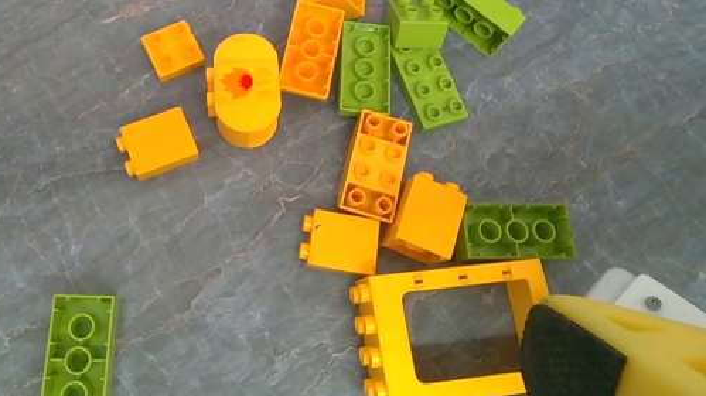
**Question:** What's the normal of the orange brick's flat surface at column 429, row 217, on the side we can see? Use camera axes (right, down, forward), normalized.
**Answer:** (0.22, -0.21, -0.95)

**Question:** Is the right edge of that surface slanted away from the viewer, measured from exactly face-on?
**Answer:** Yes.

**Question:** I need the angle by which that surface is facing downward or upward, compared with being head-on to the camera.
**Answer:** 11° up.

